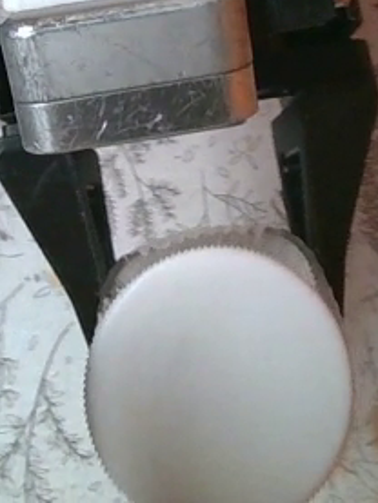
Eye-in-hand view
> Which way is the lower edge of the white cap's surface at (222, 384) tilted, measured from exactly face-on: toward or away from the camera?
away from the camera
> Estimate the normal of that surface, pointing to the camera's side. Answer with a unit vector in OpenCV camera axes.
[-0.02, 0.07, -1.00]
